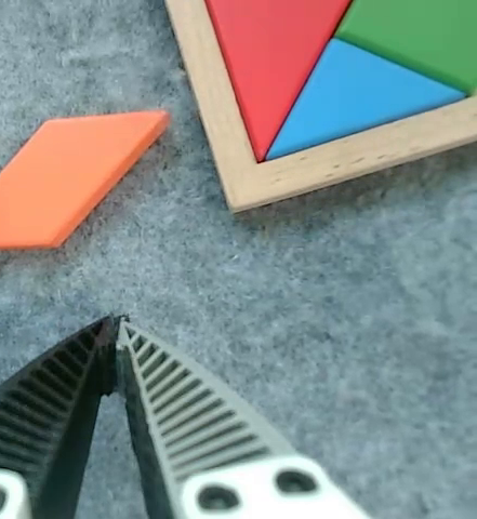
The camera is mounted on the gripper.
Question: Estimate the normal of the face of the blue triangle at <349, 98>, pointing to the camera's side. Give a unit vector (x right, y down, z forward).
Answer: (0.04, -0.04, -1.00)

